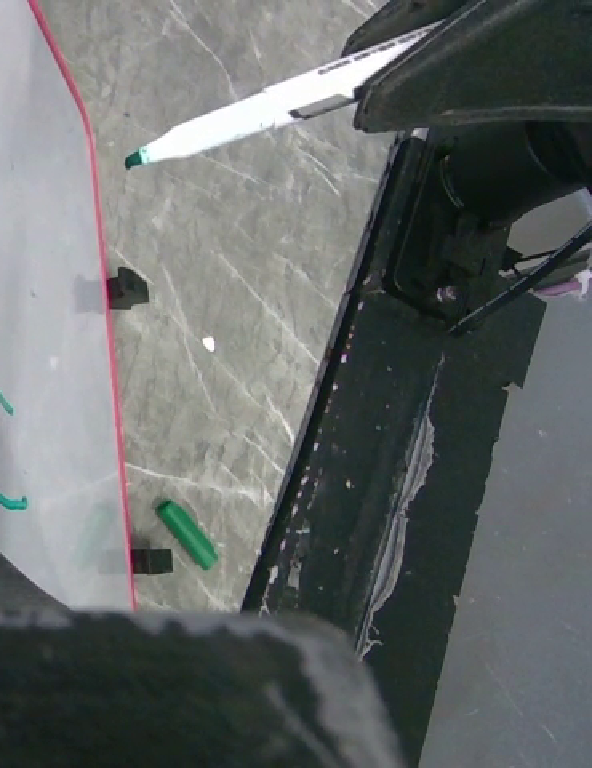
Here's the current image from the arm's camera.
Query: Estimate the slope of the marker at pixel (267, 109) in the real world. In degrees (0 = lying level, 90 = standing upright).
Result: 32 degrees
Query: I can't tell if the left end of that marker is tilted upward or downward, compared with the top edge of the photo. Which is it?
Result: down
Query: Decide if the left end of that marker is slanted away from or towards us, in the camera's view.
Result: towards
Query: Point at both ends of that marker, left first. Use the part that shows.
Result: (125, 166) and (443, 37)
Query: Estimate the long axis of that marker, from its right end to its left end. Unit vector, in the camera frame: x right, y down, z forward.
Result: [-0.95, 0.30, -0.13]
